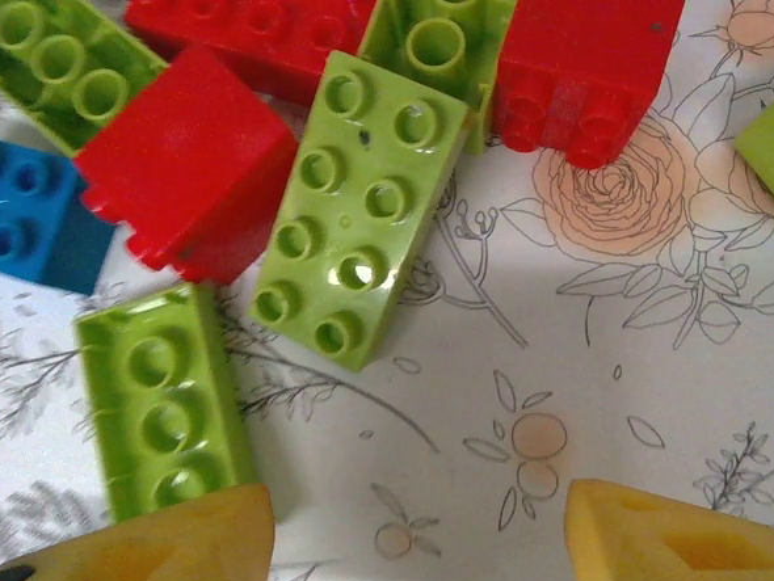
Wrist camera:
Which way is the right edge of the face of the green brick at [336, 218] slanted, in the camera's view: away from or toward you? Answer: Toward.
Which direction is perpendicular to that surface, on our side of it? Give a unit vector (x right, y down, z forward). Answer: [-0.30, 0.14, -0.94]
